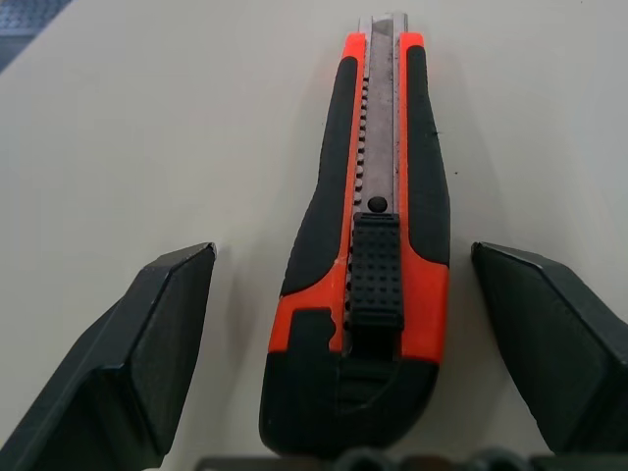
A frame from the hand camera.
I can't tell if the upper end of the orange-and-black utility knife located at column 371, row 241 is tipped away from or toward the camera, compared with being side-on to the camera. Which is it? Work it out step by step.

Ends: upper column 394, row 13; lower column 346, row 467
Axis, lower to upper (right, down, forward): [0.17, -0.82, 0.54]
Result: Away.

